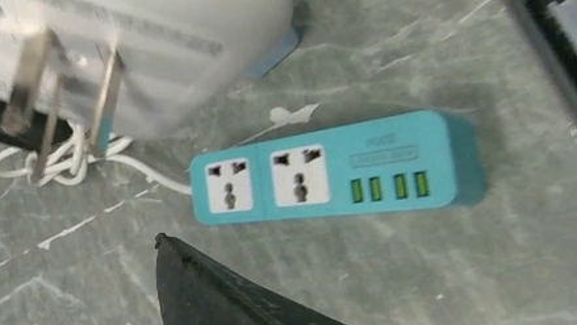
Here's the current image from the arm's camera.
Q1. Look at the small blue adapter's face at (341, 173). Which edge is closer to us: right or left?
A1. Right

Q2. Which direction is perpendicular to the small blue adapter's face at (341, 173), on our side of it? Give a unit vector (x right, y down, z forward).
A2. [-0.52, 0.02, -0.85]

